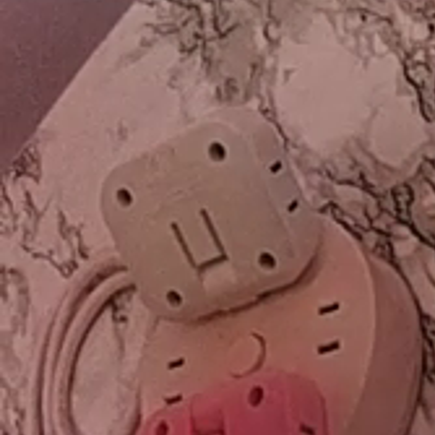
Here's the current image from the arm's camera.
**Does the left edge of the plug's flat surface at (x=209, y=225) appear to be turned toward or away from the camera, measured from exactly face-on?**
away from the camera

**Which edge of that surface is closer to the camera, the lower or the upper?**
the upper edge

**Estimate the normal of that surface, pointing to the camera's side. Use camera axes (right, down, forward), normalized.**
x=-0.45, y=0.39, z=-0.80

